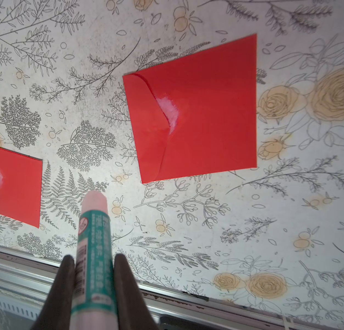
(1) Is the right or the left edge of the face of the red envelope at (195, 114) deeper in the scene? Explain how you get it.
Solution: Normal (right, down, forward): [0.16, 0.38, -0.91]
Result: right
